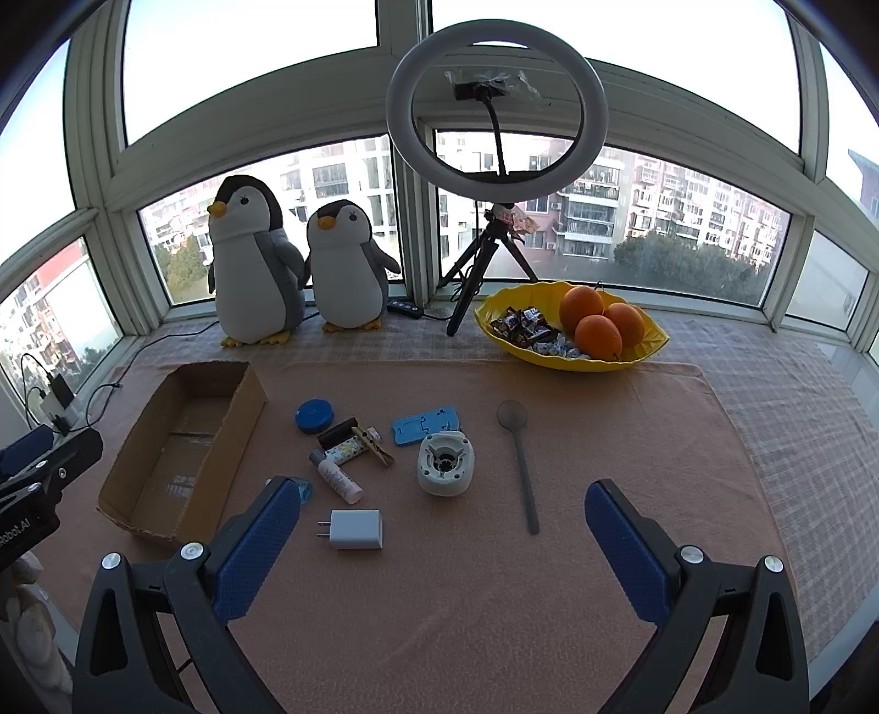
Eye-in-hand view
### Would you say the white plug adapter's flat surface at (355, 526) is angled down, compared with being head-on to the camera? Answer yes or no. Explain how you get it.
Normal (right, down, forward): x=-0.01, y=-0.77, z=-0.64
Result: No.

